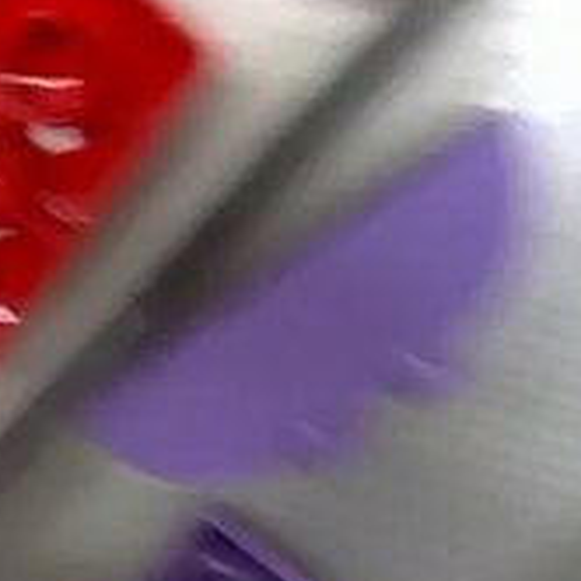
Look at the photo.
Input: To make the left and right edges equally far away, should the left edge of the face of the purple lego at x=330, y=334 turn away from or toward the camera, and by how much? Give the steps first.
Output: Normal (right, down, forward): (-0.12, 0.16, -0.98)
Result: turn it 6° toward the camera
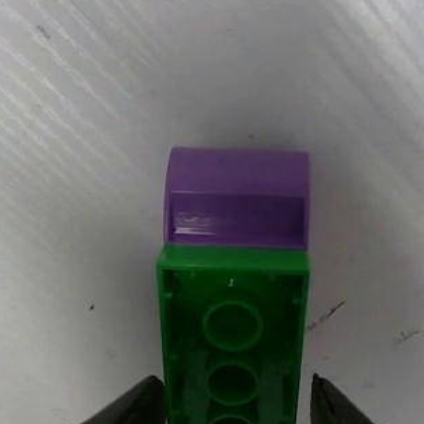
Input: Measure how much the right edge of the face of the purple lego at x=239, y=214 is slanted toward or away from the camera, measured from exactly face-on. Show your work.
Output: Normal (right, down, forward): (-0.09, -0.11, -0.99)
Result: 2° toward
